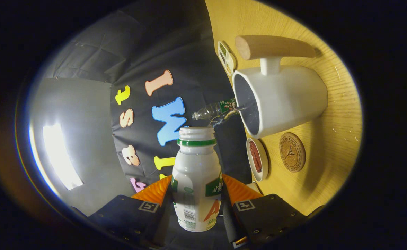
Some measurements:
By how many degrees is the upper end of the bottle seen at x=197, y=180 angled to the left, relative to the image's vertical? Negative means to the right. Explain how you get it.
Ends: upper x=197, y=126; lower x=198, y=231
Result: 0

